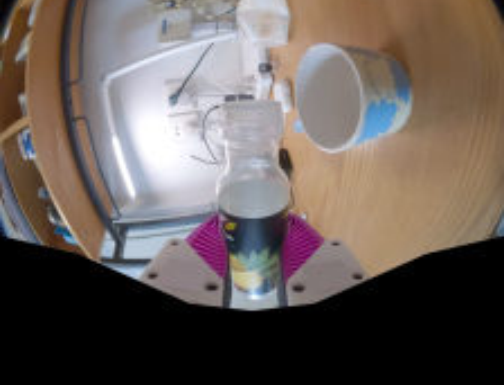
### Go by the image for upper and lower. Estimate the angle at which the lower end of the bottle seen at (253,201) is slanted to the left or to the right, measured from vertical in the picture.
Right by 3°

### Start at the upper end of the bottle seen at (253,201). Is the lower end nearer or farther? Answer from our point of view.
Farther

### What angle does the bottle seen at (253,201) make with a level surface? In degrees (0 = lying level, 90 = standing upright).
5°

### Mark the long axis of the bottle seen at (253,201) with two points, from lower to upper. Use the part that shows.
(258,298) and (248,100)

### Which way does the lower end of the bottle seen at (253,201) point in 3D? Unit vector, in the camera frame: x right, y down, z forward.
x=0.05, y=0.91, z=0.42

